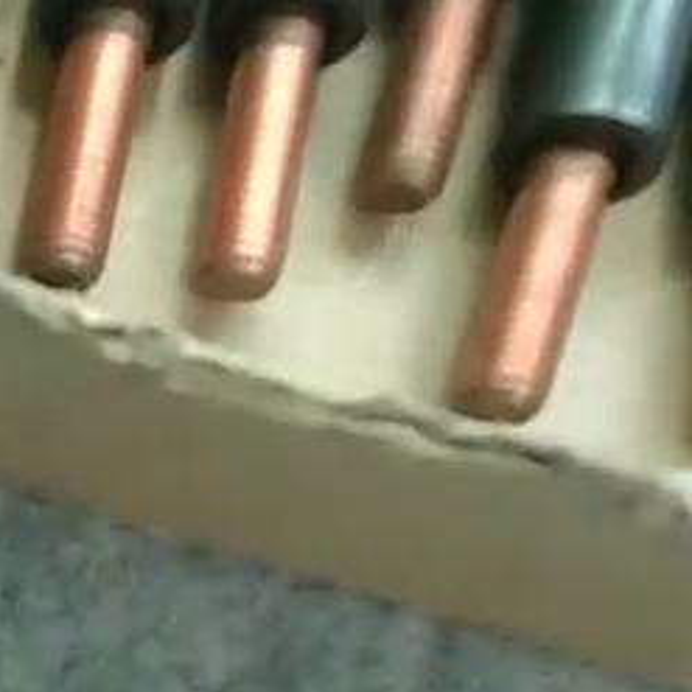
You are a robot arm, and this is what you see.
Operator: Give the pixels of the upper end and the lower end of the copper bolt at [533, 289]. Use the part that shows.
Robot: [580, 148] and [489, 420]
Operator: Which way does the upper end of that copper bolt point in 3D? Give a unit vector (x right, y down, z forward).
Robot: x=0.26, y=-0.89, z=0.37
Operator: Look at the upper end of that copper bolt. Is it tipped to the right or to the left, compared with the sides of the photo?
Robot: To the right.
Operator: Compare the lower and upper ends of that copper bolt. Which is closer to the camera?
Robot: The lower end.
